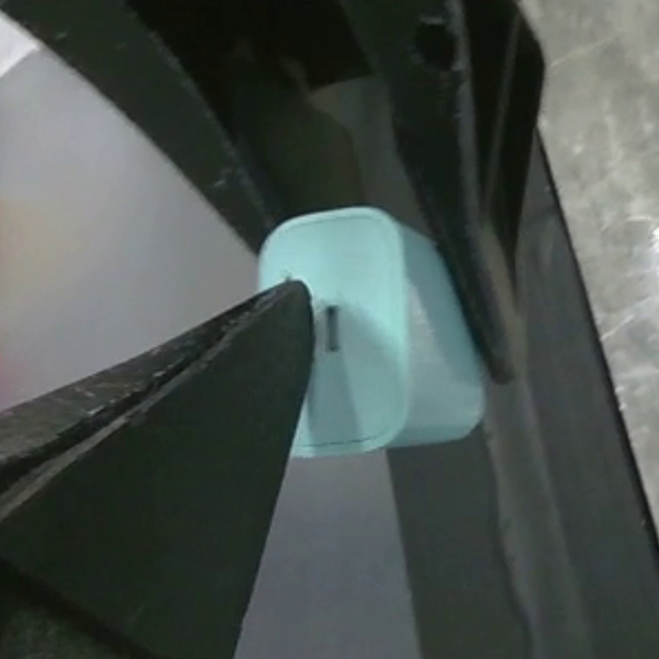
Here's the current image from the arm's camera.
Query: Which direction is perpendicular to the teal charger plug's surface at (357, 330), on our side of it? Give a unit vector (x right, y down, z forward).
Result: x=-0.40, y=-0.15, z=-0.91
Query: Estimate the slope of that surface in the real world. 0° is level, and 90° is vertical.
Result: 19°.
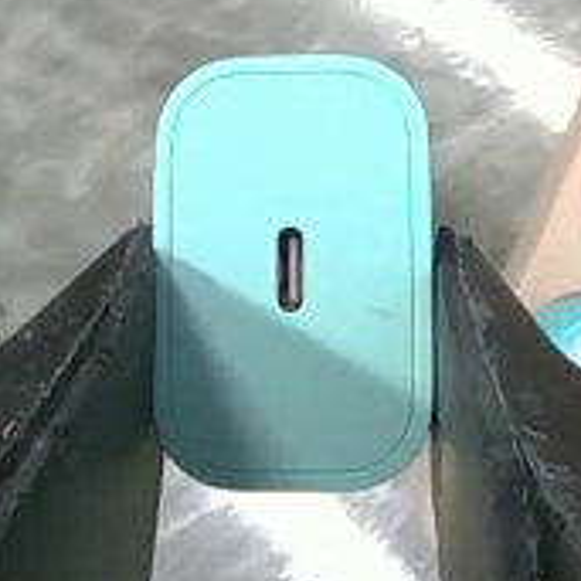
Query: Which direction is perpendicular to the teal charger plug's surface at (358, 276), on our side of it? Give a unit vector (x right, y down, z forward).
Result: x=-0.12, y=-0.02, z=-0.99
